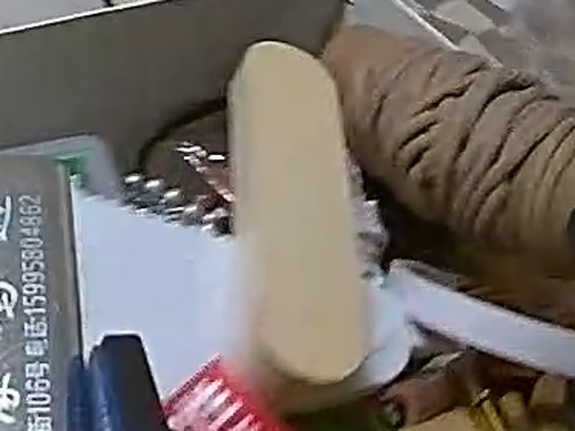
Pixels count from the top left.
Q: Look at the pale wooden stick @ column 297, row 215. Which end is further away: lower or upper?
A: the upper end
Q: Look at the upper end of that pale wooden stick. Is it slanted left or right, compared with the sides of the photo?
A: left
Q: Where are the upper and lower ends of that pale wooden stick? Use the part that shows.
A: column 268, row 41 and column 320, row 390
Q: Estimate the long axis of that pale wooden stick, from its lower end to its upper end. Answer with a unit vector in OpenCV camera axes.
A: x=-0.11, y=-0.76, z=0.65
